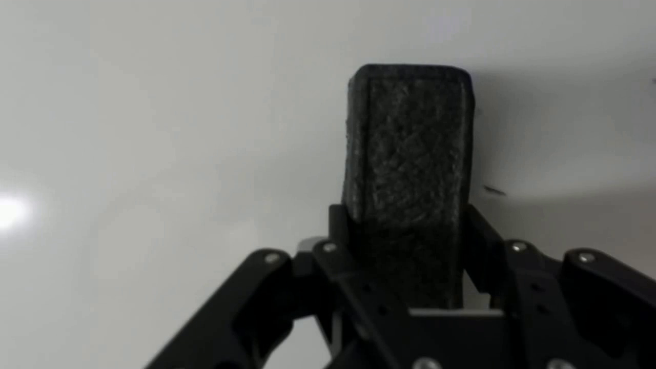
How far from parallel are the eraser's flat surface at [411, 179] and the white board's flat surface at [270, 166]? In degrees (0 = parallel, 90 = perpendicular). 2°
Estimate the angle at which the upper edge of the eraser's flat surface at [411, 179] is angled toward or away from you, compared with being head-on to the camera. toward by 3°
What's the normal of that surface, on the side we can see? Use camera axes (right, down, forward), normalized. x=-0.04, y=0.06, z=-1.00
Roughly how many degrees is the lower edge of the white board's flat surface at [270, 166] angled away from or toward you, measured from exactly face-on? away by 2°
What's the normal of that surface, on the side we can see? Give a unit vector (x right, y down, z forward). x=-0.01, y=0.08, z=-1.00
